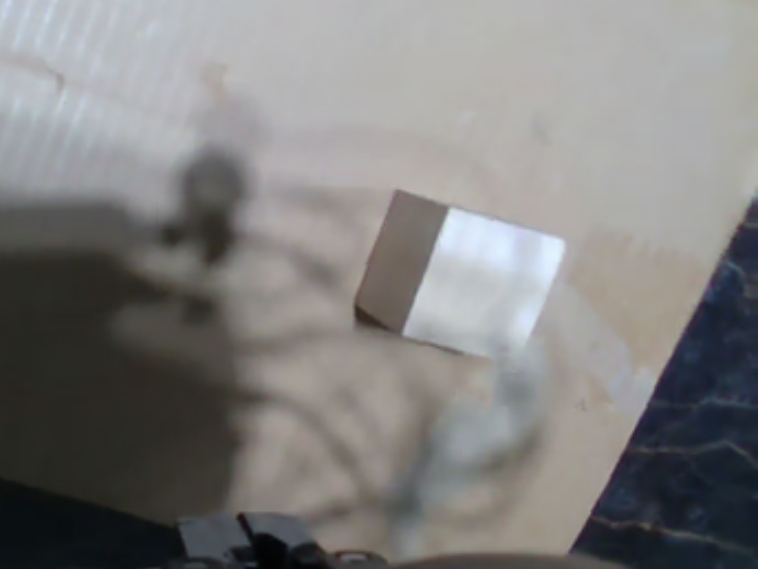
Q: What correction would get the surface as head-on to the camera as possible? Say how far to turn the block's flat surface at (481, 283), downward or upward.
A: Turn it 15 deg up
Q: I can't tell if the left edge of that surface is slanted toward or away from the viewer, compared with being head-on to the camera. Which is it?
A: Toward
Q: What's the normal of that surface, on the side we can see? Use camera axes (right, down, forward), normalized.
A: [0.37, 0.23, -0.90]
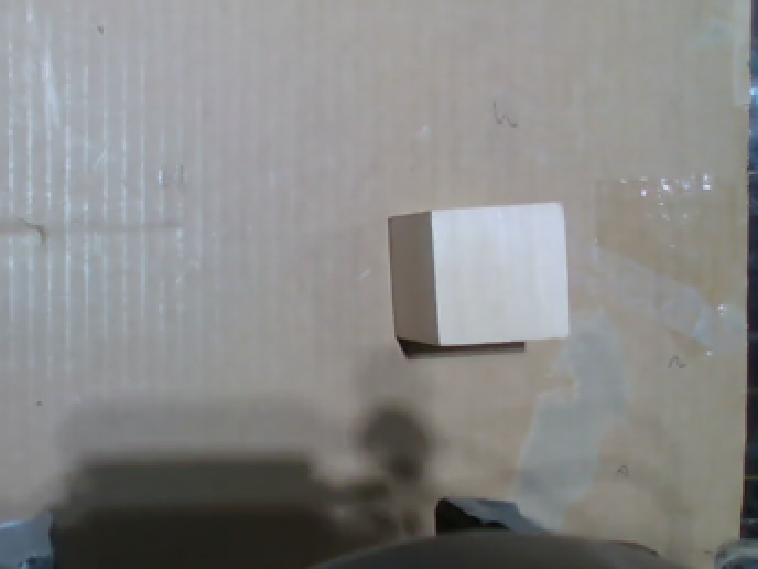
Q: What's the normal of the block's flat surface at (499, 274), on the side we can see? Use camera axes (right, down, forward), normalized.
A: [0.29, 0.01, -0.96]
